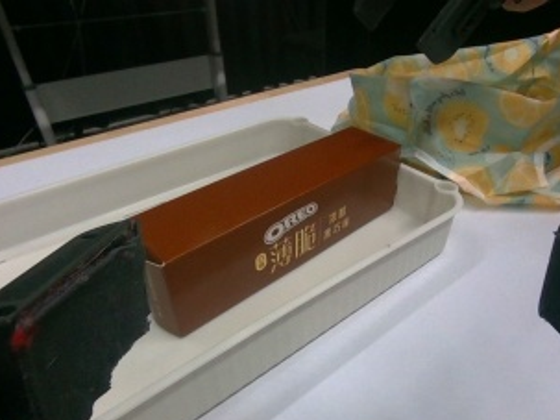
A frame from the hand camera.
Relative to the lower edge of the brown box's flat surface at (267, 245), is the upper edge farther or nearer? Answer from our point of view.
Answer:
nearer
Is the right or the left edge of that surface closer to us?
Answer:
left
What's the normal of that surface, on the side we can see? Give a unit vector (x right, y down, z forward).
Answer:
(0.63, 0.41, -0.66)
